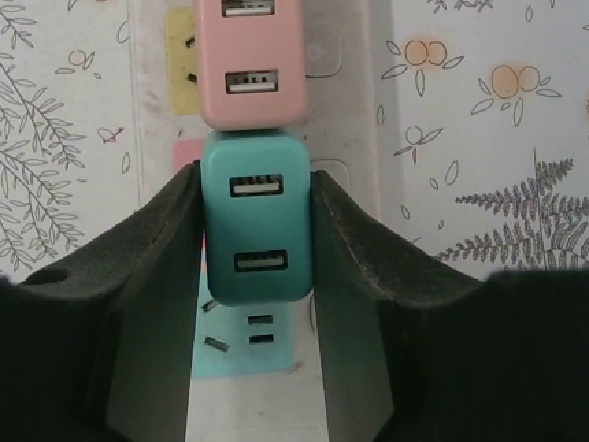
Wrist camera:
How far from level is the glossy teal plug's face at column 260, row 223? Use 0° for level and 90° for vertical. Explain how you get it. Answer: Normal (right, down, forward): [0.13, 0.22, -0.97]
Up: [0.12, 0.19, -0.97]
Result: 1°
